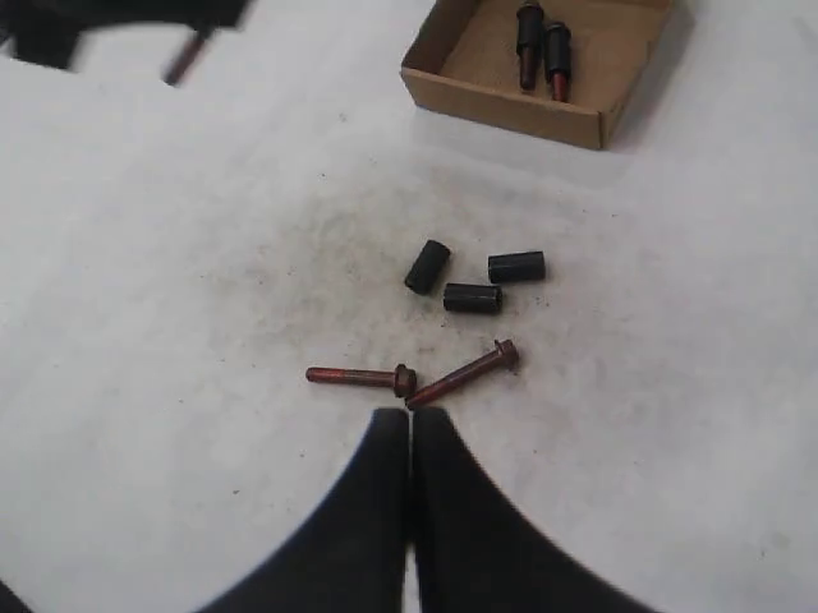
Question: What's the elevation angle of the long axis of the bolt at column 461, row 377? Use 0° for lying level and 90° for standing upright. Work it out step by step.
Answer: Ends: right column 516, row 350; left column 407, row 405
Axis, left to right (right, down, forward): x=0.86, y=-0.46, z=-0.20
Up: x=-0.29, y=-0.38, z=-0.88
Result: 6 degrees.

